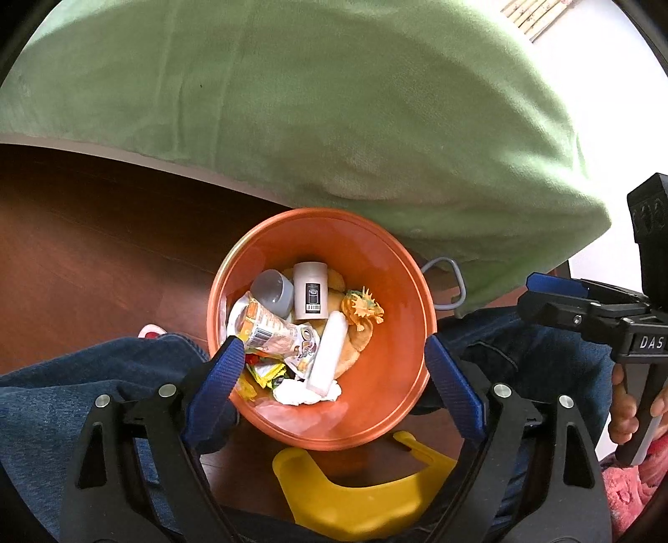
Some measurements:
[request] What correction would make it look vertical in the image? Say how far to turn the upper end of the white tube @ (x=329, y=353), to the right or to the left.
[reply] turn it 17° to the left
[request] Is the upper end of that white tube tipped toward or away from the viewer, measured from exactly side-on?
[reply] away from the viewer
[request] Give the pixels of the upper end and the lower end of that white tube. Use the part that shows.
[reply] (x=341, y=312) and (x=316, y=394)
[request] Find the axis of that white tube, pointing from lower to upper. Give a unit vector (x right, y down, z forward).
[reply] [0.27, -0.83, 0.49]
